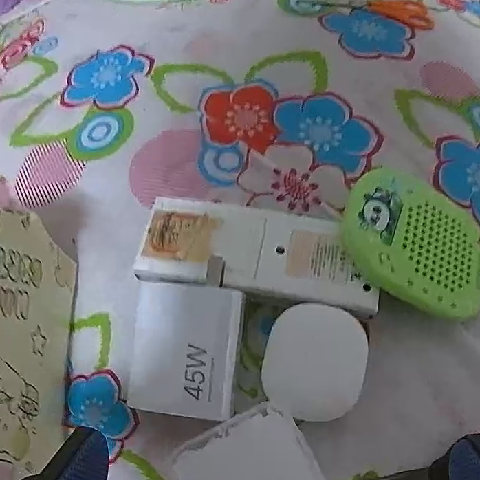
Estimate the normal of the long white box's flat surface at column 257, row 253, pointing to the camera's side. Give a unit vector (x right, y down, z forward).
[-0.03, -0.47, -0.88]
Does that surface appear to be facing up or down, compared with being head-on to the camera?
Up
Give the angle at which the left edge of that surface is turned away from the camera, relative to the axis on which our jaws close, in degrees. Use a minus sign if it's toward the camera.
-2
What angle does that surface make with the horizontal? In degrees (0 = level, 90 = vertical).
1°
